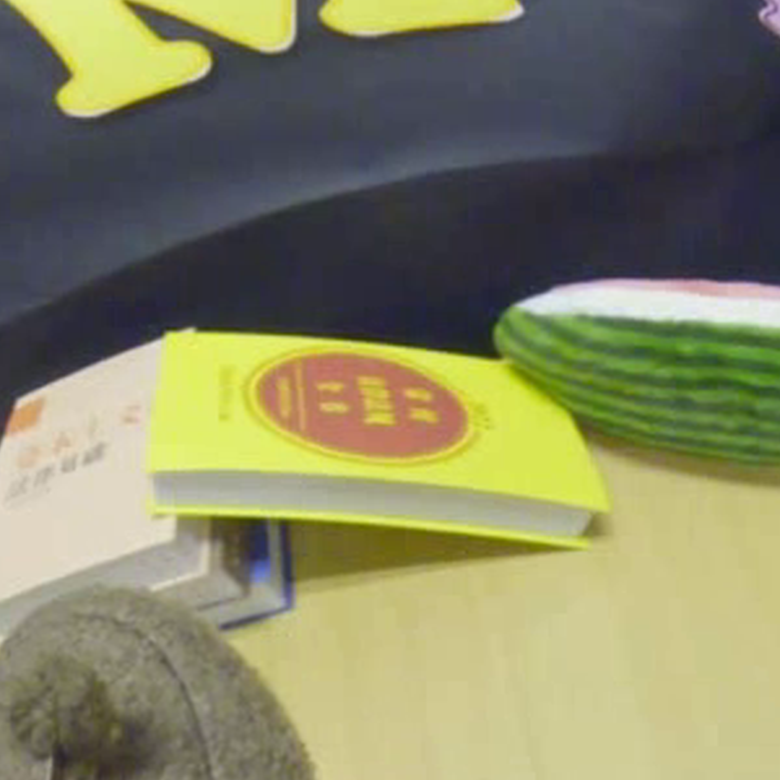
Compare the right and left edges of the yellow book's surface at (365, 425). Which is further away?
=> the right edge
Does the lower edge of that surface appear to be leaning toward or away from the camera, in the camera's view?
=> toward the camera
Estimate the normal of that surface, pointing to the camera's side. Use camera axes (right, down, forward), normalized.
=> (0.22, -0.82, -0.53)
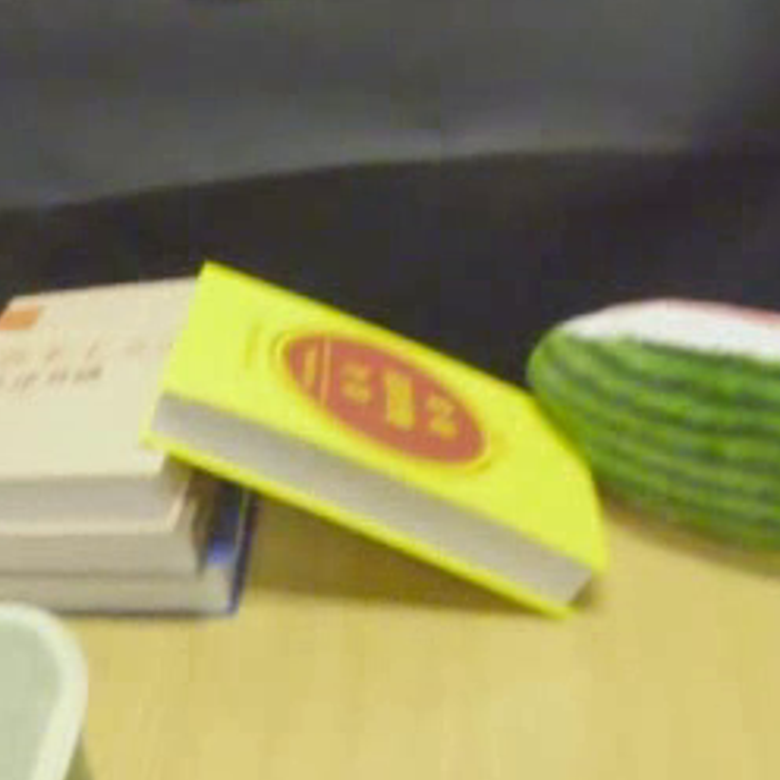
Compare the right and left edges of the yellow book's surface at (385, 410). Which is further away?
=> the right edge
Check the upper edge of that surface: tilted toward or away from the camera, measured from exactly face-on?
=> away from the camera
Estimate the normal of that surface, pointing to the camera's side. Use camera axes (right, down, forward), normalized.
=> (0.44, -0.79, -0.43)
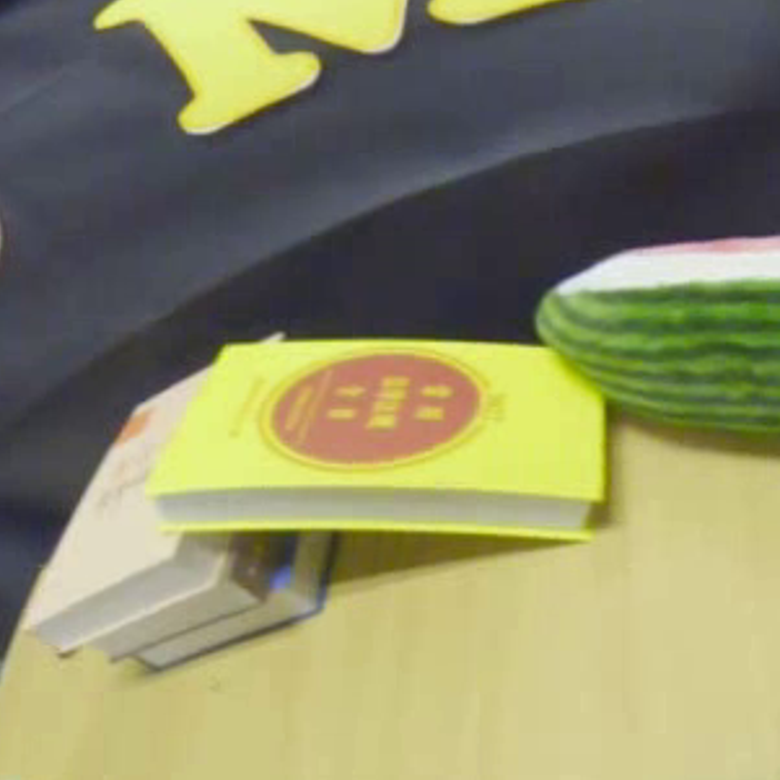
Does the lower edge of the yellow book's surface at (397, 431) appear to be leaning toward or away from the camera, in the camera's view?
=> toward the camera
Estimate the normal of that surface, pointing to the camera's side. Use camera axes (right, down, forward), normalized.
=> (-0.01, -0.82, -0.58)
